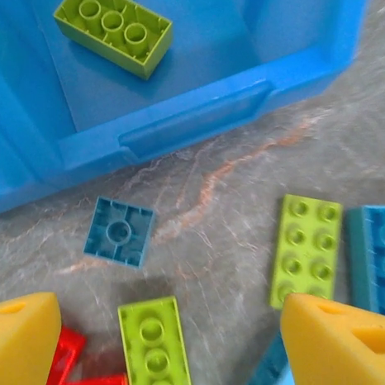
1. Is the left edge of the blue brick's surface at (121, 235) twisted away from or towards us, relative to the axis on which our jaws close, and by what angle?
1° away.
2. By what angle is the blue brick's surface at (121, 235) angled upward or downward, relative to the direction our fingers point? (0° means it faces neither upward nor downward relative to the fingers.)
38° up.
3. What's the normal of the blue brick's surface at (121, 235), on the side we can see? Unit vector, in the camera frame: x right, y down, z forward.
(0.03, -0.19, -0.98)
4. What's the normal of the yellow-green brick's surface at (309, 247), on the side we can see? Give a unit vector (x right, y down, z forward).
(0.03, -0.15, -0.99)
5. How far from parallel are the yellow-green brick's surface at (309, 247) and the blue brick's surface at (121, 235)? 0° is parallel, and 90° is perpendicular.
2°.
